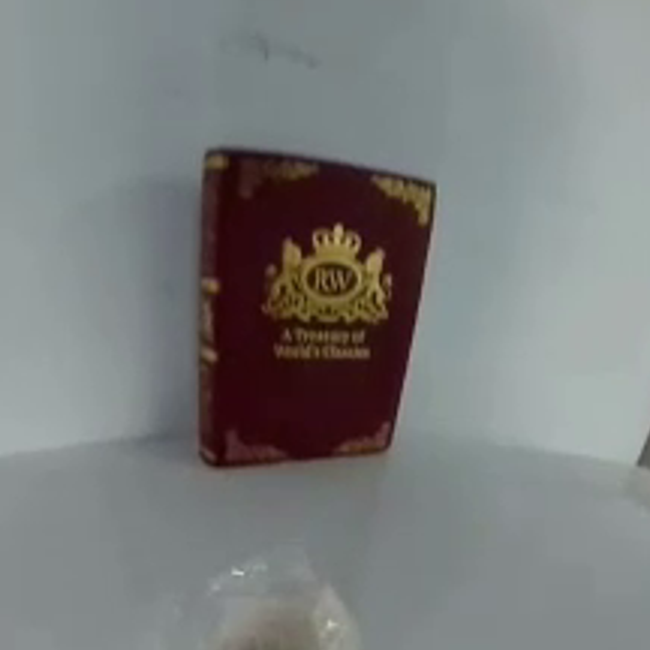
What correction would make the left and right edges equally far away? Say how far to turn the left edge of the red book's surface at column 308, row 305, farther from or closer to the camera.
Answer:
Turn it 21° farther from the camera.
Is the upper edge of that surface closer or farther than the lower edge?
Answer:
Closer.
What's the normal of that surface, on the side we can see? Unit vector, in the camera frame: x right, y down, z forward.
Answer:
(0.38, 0.21, -0.90)
